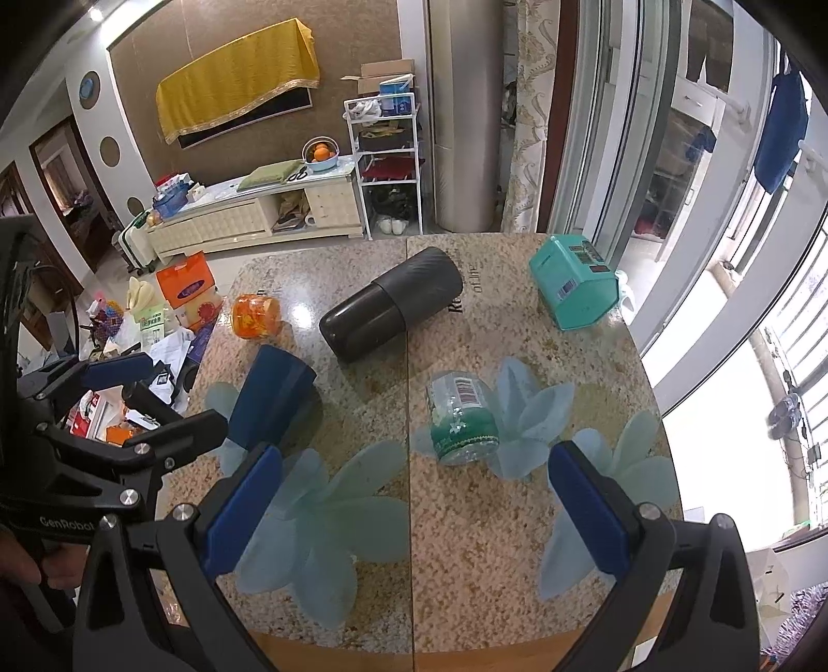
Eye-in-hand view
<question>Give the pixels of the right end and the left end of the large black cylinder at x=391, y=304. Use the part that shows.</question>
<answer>x=456, y=266 and x=328, y=344</answer>
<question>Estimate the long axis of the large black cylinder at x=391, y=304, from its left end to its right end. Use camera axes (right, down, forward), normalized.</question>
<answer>(0.81, -0.53, 0.25)</answer>
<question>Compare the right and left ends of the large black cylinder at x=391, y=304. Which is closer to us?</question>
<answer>the left end</answer>
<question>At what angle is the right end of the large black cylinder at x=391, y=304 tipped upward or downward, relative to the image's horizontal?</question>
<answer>32 deg upward</answer>
